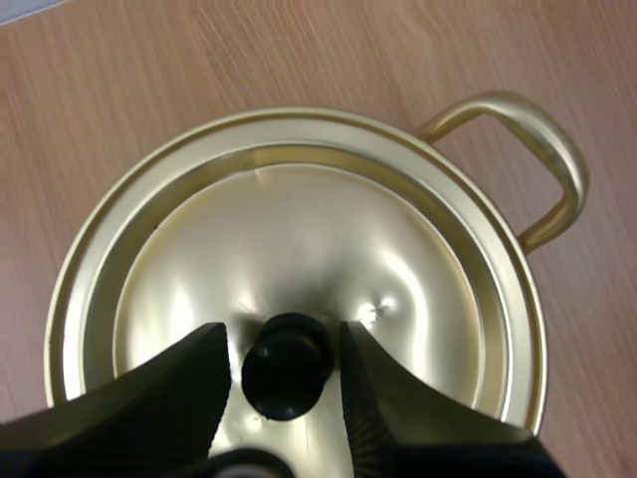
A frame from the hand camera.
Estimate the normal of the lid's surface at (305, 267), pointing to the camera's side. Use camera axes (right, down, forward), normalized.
(-0.07, 0.00, -1.00)
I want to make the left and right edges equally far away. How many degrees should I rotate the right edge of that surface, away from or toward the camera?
Turn it away from the camera by 6°
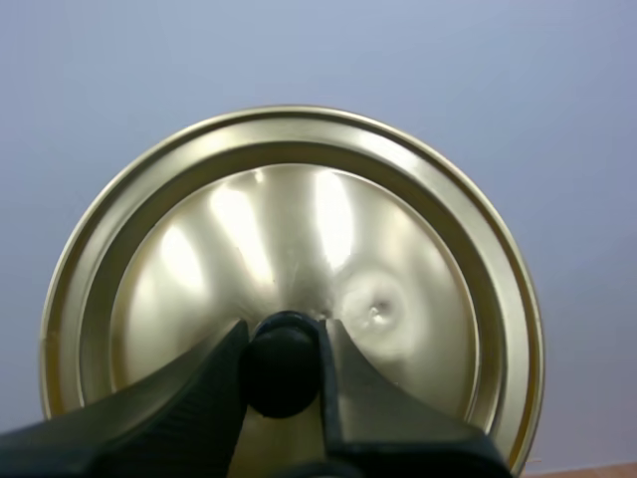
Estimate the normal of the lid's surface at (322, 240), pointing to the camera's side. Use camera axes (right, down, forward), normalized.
(-0.03, -0.13, -0.99)
